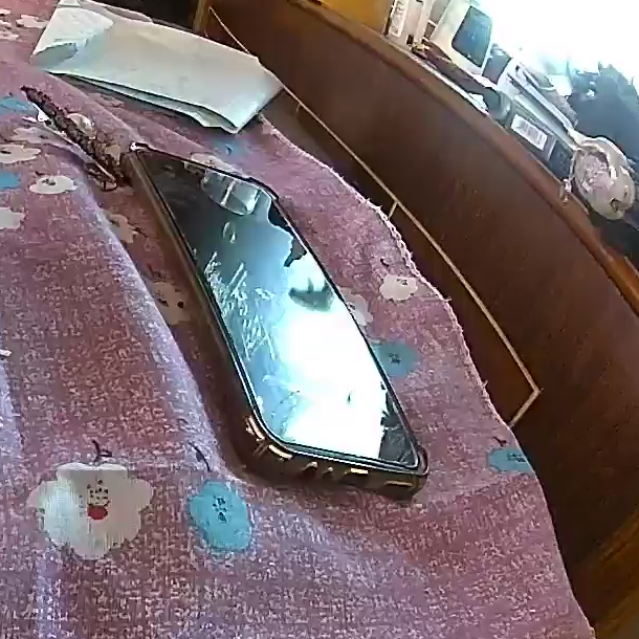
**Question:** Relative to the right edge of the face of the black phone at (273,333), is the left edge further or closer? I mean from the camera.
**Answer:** Closer.

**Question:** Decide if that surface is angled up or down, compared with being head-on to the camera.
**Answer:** Up.

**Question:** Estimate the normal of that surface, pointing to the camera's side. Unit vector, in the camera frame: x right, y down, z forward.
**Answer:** [0.52, -0.73, -0.45]

